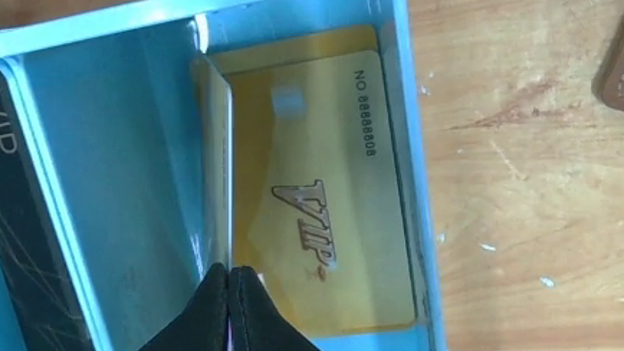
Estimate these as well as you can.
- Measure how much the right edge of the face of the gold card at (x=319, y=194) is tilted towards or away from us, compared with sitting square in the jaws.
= Towards us by 10 deg
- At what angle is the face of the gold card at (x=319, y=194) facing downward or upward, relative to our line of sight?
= Downward by 19 deg
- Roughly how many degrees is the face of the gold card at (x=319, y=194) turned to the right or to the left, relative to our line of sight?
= To the left by 4 deg
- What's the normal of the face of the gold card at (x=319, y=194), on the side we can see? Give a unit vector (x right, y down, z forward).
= x=-0.08, y=0.30, z=-0.95
